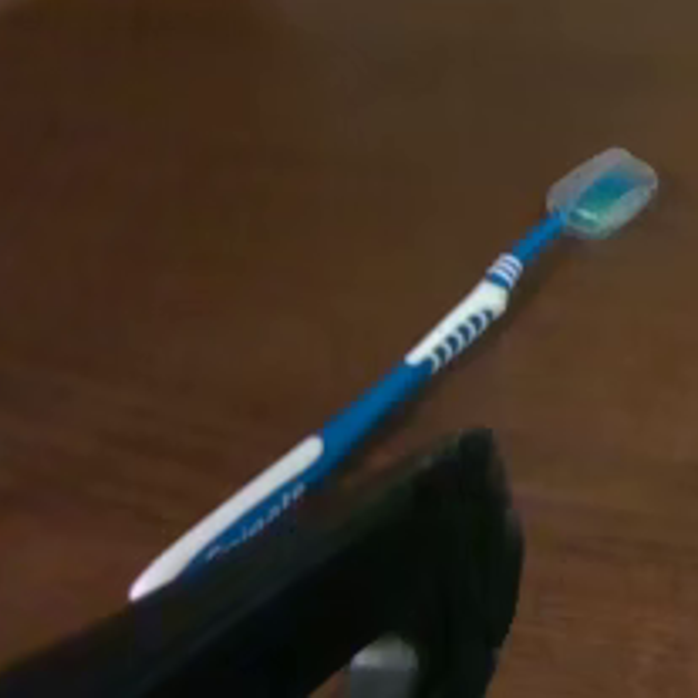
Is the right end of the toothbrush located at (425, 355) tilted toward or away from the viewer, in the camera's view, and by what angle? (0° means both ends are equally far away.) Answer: 31° away
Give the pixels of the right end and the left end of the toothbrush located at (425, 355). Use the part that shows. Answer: (638, 156) and (150, 611)
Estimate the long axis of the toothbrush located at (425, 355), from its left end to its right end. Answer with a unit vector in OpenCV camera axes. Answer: x=0.63, y=-0.62, z=0.47
